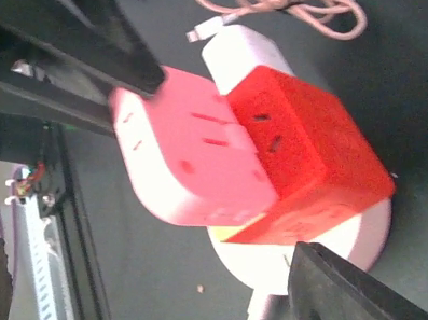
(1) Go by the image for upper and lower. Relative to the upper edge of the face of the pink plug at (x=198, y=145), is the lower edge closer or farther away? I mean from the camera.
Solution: closer
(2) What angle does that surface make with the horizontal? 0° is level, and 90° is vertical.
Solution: 89°
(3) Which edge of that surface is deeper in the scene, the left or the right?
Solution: the right edge
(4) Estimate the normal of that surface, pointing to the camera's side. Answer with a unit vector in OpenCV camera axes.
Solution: (0.65, -0.53, -0.54)
